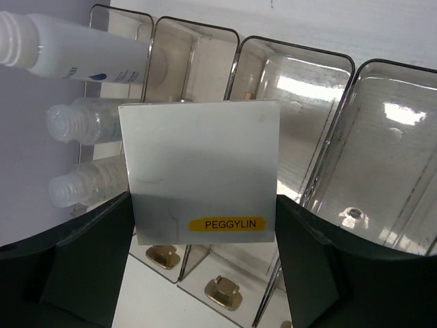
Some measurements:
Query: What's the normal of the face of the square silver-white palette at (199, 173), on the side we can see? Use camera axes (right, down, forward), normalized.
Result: (-0.03, 0.29, -0.96)
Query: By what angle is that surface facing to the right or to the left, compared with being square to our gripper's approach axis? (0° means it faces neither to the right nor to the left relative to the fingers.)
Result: left by 2 degrees
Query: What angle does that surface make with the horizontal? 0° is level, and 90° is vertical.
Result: 26 degrees
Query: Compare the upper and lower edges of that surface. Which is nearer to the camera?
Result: upper
